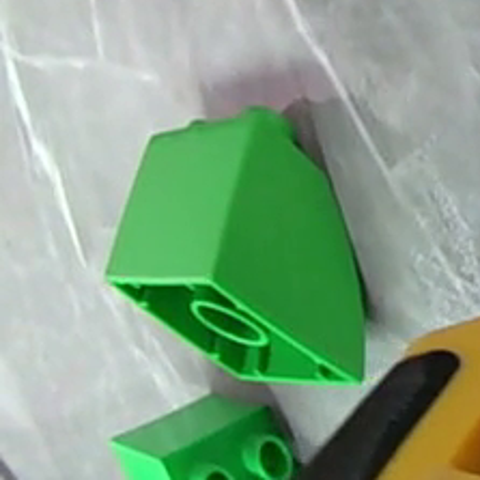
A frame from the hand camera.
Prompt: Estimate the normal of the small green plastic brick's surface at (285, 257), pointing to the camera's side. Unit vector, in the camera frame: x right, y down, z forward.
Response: x=0.62, y=-0.14, z=-0.77

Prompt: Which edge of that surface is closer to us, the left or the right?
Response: The left edge.

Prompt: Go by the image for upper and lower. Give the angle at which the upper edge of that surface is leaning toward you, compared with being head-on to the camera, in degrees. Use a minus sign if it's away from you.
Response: -11

